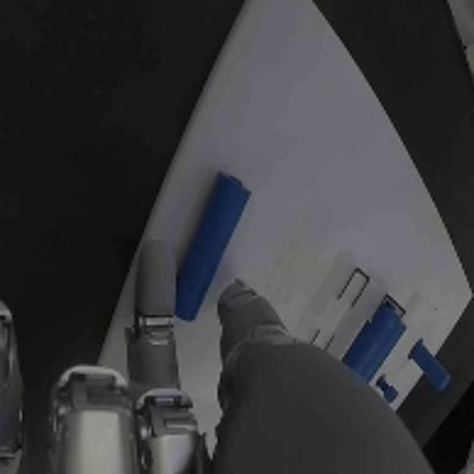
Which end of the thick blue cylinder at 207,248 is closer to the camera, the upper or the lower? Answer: upper
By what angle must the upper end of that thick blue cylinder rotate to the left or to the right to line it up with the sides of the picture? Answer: turn it left by 23 deg
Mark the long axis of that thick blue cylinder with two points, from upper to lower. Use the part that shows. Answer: 237,180 and 179,317
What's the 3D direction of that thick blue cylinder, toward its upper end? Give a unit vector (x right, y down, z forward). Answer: [0.48, -0.86, -0.16]
